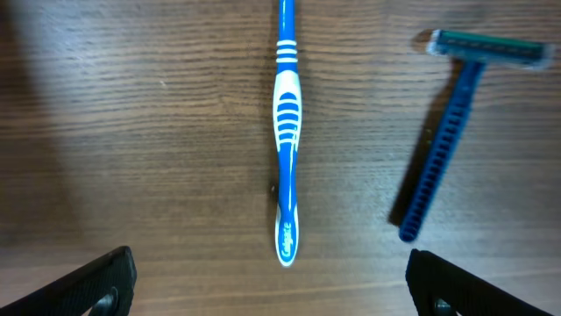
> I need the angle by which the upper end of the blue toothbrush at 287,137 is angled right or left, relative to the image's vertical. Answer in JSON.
{"direction": "none", "degrees": 0}
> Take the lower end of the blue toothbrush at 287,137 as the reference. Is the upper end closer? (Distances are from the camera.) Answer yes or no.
yes
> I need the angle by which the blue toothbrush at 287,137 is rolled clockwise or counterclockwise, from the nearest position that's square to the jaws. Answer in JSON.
{"direction": "counterclockwise", "degrees": 1}
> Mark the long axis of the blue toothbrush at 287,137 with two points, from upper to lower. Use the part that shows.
286,0 and 287,266
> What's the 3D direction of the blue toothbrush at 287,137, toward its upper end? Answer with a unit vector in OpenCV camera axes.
[-0.01, -0.92, -0.40]
